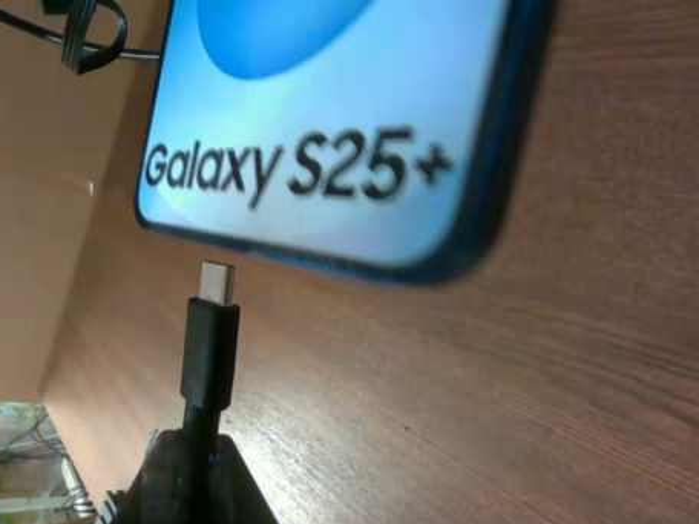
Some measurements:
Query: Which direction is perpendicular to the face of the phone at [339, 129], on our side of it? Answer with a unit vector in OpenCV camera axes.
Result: (-0.57, -0.15, -0.81)
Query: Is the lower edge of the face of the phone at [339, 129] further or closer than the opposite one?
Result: closer
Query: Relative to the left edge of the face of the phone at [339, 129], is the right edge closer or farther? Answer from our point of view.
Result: closer
